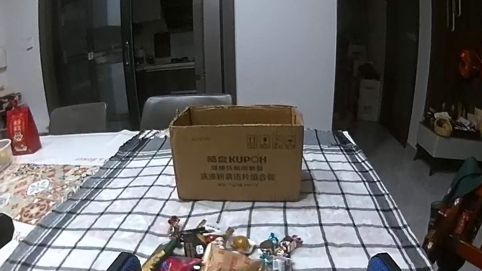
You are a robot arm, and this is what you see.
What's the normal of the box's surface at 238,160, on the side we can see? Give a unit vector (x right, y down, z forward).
(-0.08, 0.35, -0.93)

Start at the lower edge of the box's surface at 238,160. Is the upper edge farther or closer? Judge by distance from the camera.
closer

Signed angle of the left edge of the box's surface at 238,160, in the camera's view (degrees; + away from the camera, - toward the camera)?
6

